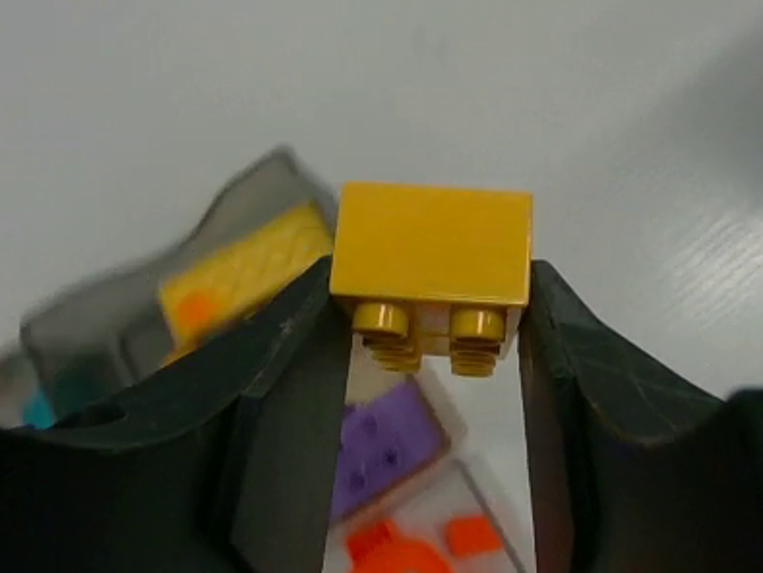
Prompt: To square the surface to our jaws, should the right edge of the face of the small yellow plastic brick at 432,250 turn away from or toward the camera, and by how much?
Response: Turn it away from the camera by 2°.

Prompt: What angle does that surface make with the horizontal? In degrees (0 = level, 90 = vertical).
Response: 10°.

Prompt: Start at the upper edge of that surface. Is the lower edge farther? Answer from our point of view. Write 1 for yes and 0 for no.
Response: 0

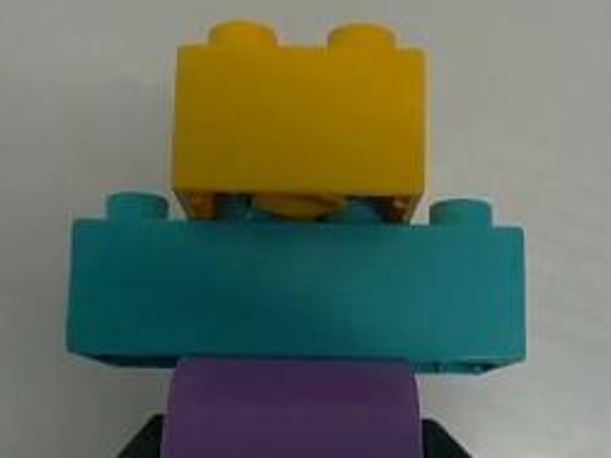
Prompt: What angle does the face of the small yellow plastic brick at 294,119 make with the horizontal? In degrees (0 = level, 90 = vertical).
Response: 9°.

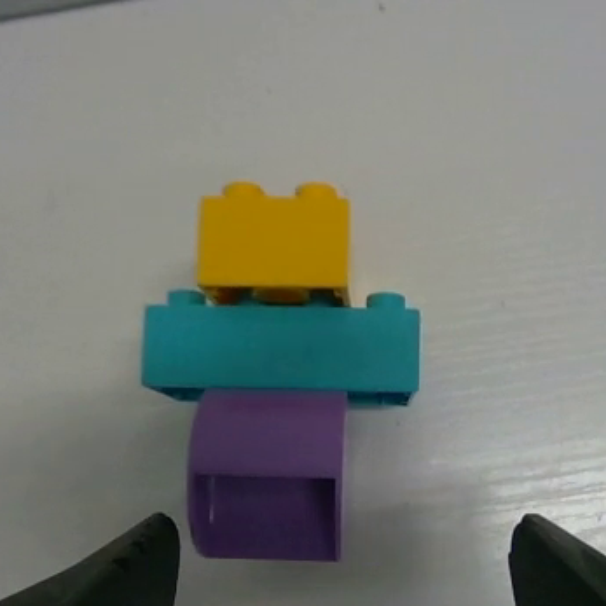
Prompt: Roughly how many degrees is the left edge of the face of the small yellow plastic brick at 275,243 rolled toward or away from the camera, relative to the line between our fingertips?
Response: Away by 2°.

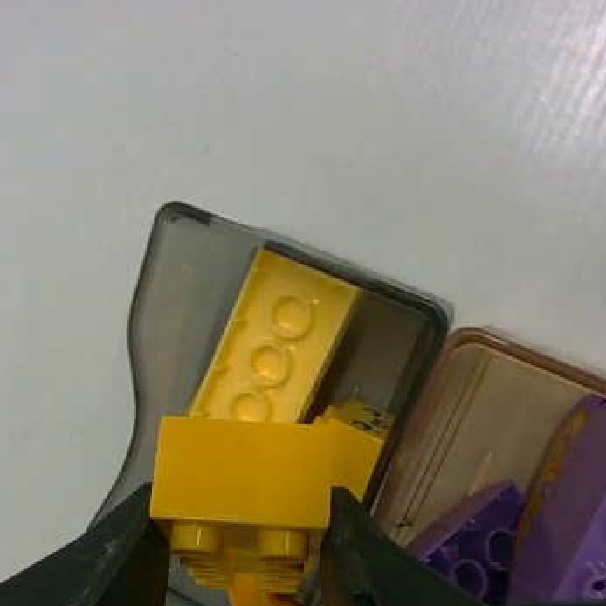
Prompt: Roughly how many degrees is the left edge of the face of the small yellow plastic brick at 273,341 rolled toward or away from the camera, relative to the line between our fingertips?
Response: Away by 20°.

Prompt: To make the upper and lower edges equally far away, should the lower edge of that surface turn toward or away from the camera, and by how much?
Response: Turn it toward the camera by 7°.

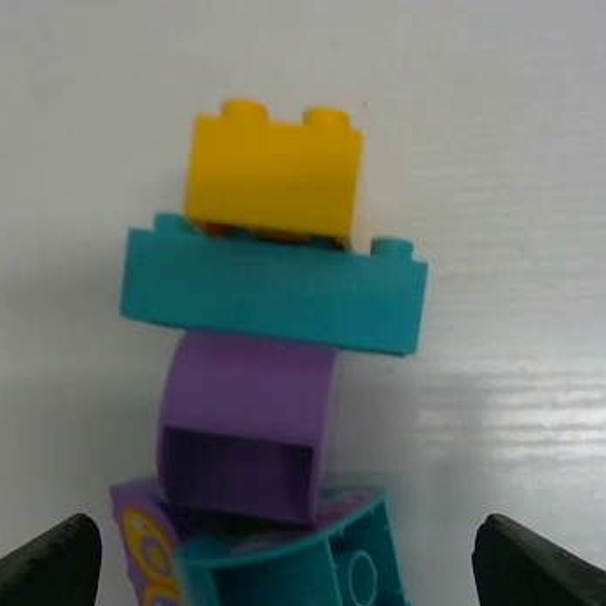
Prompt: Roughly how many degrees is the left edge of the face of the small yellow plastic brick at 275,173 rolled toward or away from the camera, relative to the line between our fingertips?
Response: Away by 5°.

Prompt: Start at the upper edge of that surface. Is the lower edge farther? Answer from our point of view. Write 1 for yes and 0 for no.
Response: 0

